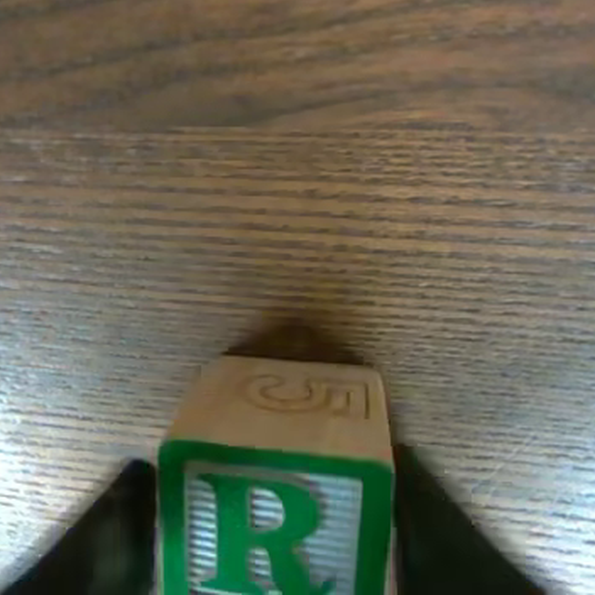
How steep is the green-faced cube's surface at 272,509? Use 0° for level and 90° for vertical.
2 deg
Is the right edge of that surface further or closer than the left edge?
closer
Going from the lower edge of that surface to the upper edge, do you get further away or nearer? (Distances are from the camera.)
nearer
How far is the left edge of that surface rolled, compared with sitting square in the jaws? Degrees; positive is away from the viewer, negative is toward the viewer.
8
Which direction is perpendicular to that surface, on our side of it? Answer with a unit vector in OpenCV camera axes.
(-0.07, 0.22, -0.97)
